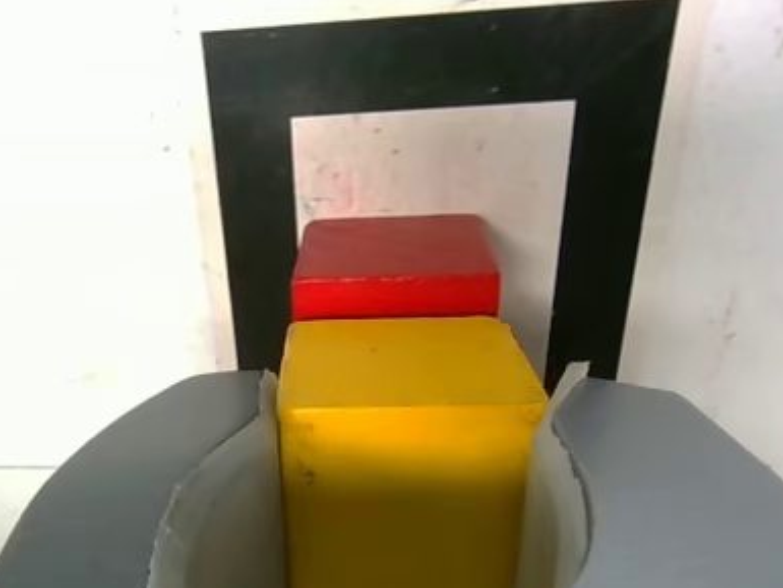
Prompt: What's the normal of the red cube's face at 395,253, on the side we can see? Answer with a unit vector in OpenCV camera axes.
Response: [0.01, -0.95, -0.31]

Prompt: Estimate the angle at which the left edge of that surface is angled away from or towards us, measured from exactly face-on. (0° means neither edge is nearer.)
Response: towards by 1 deg

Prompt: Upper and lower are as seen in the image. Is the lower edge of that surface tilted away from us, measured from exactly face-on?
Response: nope

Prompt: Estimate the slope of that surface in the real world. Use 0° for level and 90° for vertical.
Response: 87 deg

